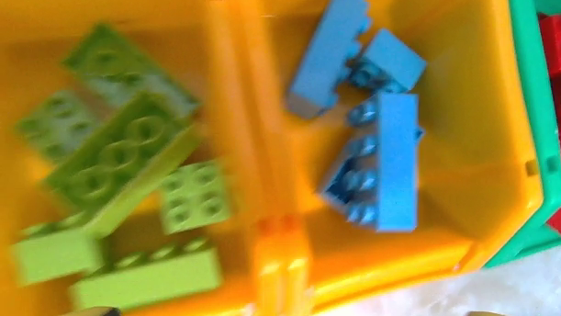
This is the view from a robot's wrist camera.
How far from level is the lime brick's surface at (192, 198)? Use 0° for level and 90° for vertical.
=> 5°
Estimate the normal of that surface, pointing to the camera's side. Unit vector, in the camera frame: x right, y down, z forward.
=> x=0.12, y=-0.12, z=-0.99
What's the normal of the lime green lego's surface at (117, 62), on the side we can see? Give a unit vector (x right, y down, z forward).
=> x=0.07, y=-0.07, z=-1.00
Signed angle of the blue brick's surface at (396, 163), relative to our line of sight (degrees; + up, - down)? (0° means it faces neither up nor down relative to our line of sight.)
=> 6
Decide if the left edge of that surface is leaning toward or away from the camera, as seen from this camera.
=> Toward
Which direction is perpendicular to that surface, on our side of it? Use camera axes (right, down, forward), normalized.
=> x=0.16, y=-0.12, z=-0.98
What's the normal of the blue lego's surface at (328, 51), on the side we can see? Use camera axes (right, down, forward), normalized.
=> x=0.20, y=-0.11, z=-0.97
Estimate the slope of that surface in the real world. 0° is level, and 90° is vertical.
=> 2°
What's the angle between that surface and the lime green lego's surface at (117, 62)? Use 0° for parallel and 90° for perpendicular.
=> 8°
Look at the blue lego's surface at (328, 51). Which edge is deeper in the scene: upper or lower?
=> Upper
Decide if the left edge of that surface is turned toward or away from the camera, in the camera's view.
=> Toward
